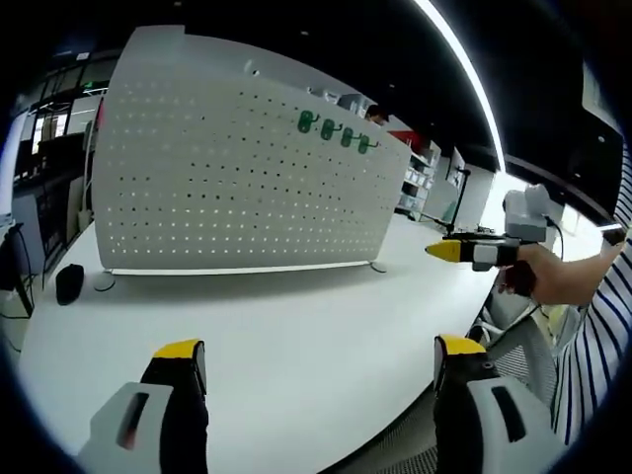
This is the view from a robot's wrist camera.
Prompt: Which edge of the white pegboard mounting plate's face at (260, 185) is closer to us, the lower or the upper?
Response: upper

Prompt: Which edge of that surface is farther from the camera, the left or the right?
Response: right

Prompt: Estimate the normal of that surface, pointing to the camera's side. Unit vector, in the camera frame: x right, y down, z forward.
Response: x=0.51, y=0.41, z=-0.76

